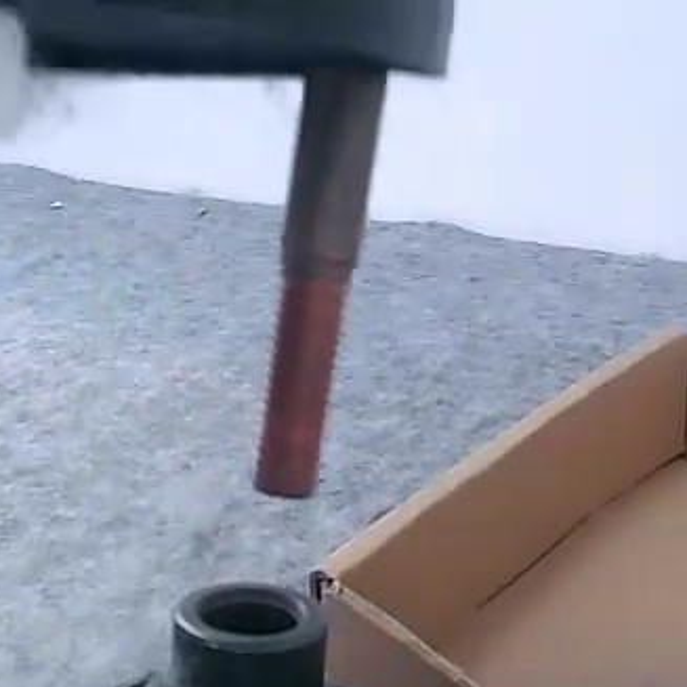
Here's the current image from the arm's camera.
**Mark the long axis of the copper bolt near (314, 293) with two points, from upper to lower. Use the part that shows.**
(345, 67) and (285, 496)

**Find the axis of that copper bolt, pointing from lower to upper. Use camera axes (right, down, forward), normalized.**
(0.15, -0.98, -0.13)

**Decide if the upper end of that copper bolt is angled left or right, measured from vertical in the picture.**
Right

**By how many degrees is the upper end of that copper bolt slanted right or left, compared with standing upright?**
Right by 15°

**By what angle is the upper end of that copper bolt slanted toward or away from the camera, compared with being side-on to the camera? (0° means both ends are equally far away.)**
Toward the camera by 5°

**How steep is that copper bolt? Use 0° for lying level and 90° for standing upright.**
67°

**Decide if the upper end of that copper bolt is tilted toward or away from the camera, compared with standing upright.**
Away from the camera

